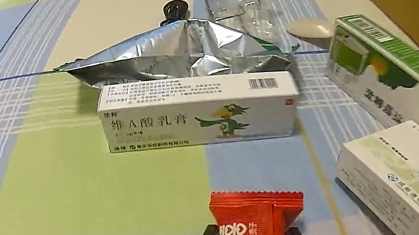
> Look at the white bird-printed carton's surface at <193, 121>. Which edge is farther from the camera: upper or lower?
Lower.
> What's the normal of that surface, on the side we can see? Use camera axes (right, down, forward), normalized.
x=0.10, y=0.65, z=-0.76
